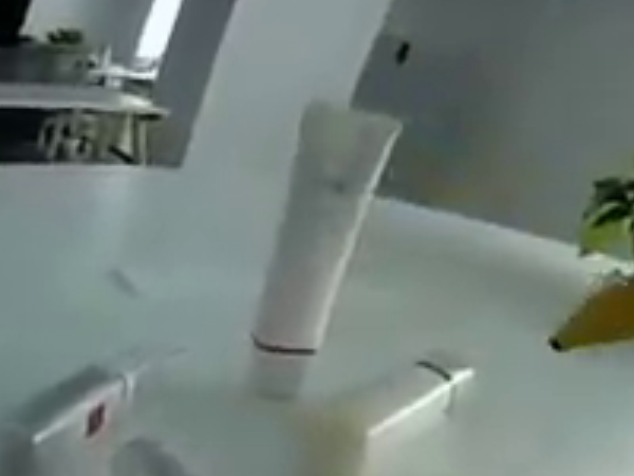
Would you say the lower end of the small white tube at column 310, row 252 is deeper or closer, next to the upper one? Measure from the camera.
deeper
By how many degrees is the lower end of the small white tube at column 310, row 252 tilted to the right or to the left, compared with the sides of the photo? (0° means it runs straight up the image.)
17 degrees left
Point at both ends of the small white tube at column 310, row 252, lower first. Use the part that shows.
column 271, row 397 and column 356, row 110
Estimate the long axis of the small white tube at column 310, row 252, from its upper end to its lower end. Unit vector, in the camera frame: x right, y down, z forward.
(-0.26, 0.95, 0.19)
